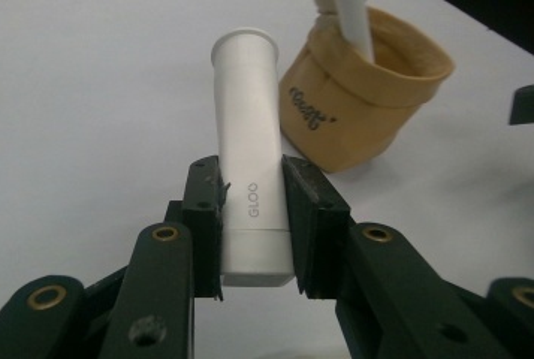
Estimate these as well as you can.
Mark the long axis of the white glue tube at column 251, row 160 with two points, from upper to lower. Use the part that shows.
column 241, row 28 and column 260, row 286
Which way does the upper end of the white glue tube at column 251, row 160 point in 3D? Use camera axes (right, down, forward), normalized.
x=-0.08, y=-0.91, z=0.40
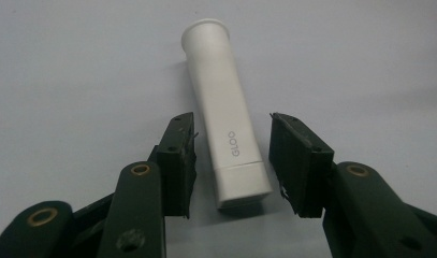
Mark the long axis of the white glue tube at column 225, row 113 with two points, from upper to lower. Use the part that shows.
column 201, row 20 and column 247, row 203
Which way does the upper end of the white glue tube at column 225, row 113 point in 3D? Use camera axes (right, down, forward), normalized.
x=-0.20, y=-0.87, z=0.44
